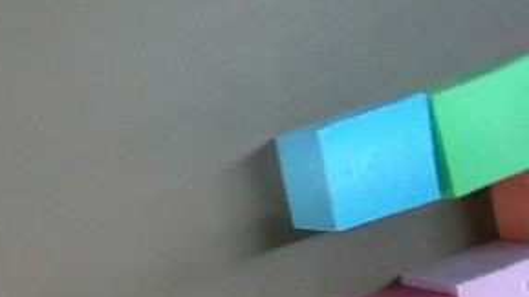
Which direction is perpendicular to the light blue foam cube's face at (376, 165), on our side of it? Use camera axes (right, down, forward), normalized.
x=0.37, y=-0.03, z=-0.93
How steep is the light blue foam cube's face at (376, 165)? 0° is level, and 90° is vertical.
1°
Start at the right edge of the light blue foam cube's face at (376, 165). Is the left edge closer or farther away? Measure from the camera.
closer
